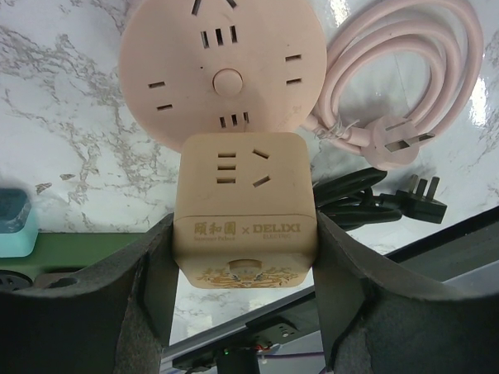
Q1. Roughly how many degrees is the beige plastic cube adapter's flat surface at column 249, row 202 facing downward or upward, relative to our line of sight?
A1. up by 26 degrees

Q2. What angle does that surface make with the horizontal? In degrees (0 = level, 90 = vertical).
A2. 76 degrees

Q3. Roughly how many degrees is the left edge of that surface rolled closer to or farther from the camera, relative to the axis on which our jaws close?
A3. 0 degrees

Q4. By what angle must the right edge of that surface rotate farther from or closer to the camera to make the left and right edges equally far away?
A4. turn it farther from the camera by 1 degree

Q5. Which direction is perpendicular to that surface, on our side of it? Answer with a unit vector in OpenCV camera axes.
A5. (-0.02, -0.48, -0.88)

